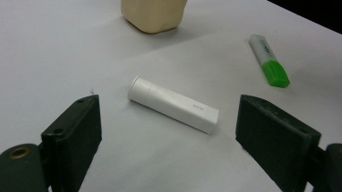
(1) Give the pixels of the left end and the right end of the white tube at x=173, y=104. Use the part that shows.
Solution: x=131, y=86 and x=217, y=124
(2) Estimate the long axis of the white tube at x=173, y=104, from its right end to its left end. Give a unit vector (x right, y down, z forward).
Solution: [-0.91, -0.40, 0.02]
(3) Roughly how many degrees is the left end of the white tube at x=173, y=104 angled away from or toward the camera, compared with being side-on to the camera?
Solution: 0°
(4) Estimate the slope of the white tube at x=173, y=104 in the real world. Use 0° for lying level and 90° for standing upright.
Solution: 4°
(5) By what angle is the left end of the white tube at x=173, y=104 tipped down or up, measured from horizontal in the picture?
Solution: Up by 24°
